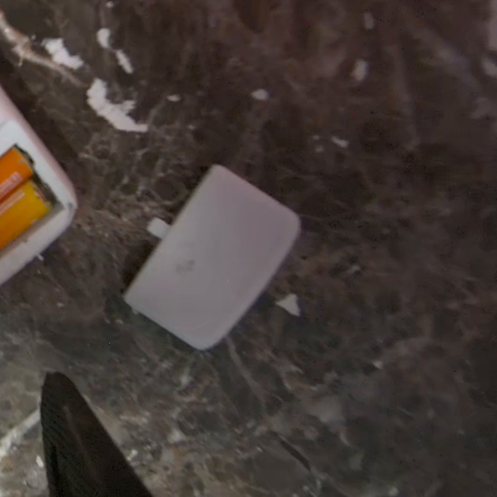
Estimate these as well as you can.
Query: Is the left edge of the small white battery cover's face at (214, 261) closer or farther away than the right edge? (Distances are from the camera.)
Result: closer
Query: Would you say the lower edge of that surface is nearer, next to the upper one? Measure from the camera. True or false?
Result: false
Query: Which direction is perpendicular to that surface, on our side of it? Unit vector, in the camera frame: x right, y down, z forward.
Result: (0.55, 0.27, -0.79)
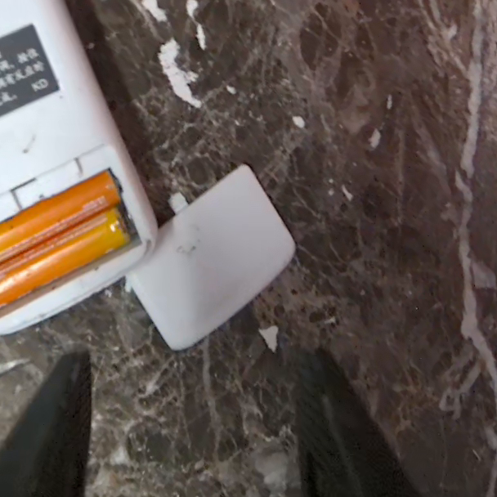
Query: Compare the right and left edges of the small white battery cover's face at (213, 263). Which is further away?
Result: the right edge
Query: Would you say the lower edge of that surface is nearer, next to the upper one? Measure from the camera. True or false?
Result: false
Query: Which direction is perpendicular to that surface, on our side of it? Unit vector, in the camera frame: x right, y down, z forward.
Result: (0.32, 0.23, -0.92)
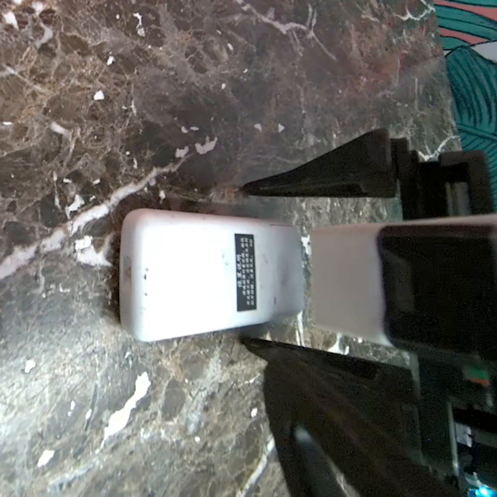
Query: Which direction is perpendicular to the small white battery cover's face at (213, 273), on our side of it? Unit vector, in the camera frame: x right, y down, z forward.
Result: (0.83, 0.02, -0.55)
